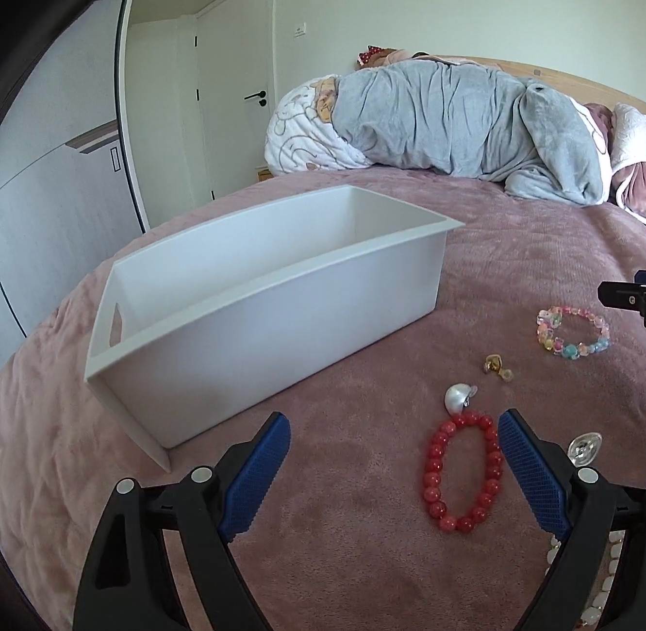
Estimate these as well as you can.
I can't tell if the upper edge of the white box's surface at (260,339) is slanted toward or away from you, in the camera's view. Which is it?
Toward me.
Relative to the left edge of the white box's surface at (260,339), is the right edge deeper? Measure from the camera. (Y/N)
Y
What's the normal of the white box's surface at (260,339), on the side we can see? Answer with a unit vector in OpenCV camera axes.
[0.49, 0.55, -0.68]
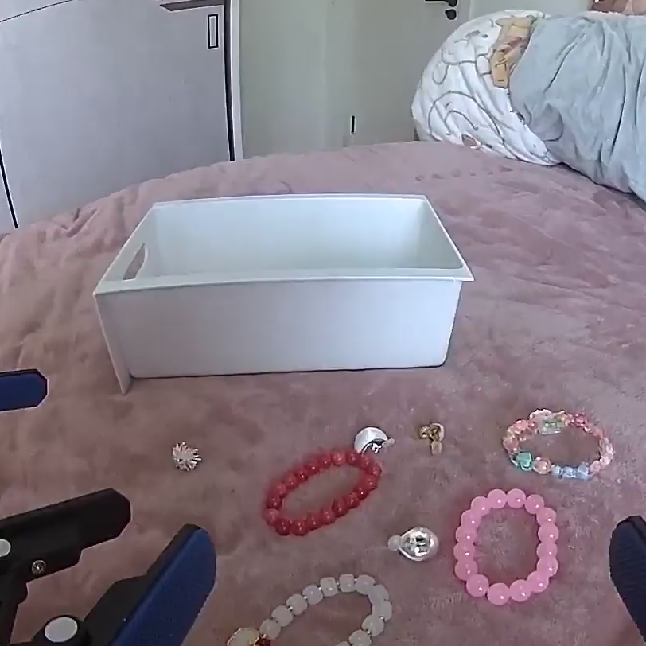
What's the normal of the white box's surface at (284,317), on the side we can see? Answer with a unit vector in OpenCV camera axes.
[0.04, 0.62, -0.78]
